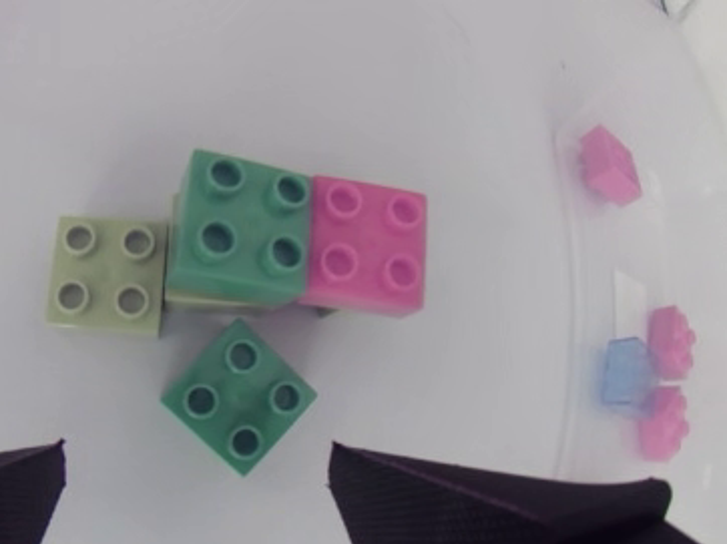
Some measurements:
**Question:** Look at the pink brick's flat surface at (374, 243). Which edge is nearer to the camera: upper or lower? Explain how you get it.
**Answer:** Normal (right, down, forward): x=0.31, y=-0.23, z=-0.92
Result: The lower edge.

